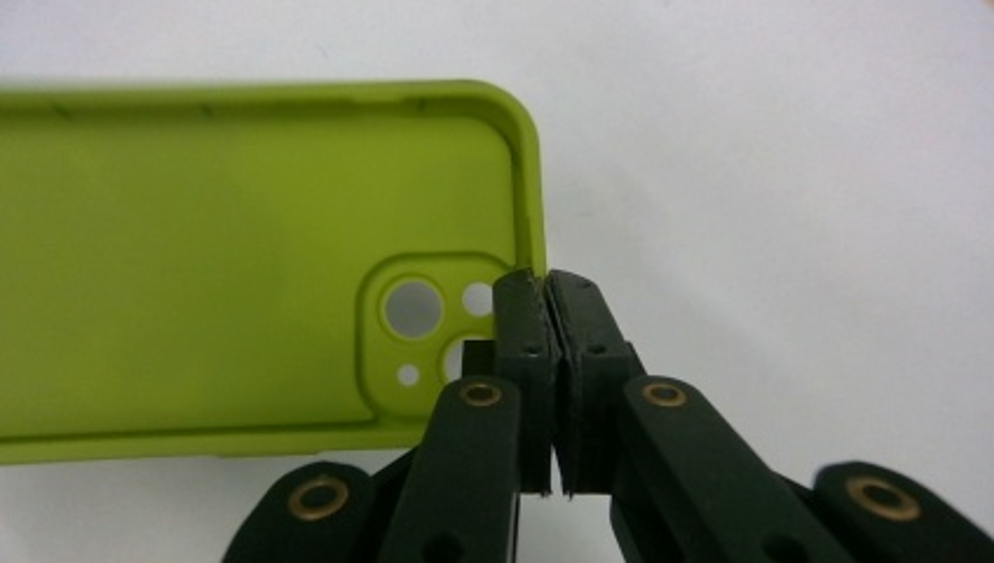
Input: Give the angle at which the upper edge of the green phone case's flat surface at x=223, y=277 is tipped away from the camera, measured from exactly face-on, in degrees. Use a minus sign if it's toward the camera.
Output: 5
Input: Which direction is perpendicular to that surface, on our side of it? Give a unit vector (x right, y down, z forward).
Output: x=0.01, y=-0.07, z=-1.00
